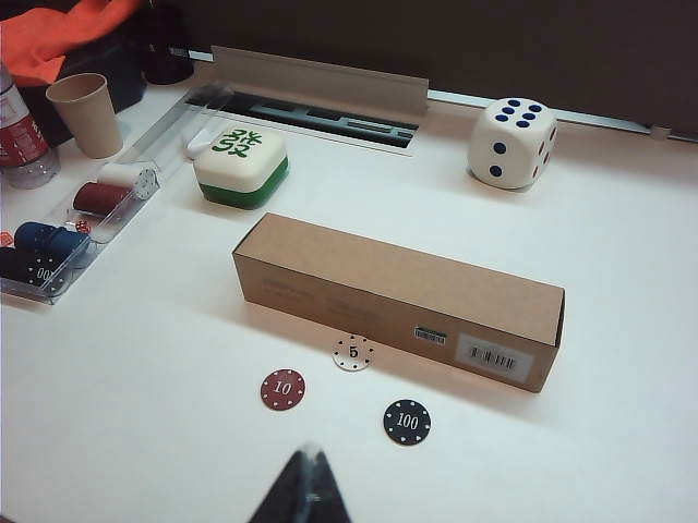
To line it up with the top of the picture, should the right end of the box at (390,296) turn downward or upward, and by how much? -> turn it upward by 18°
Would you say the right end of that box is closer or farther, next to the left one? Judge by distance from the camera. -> closer
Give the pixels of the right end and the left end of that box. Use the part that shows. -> (557,352) and (235,245)
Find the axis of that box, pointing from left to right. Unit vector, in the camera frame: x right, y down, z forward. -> (0.91, 0.29, -0.29)
